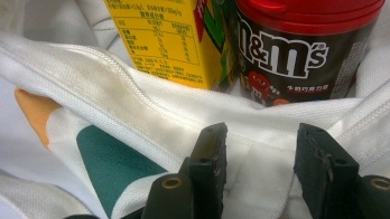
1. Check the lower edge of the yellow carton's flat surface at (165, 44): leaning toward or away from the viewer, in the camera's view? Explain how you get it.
Normal (right, down, forward): x=-0.38, y=0.68, z=-0.62
Result: Away from the viewer.
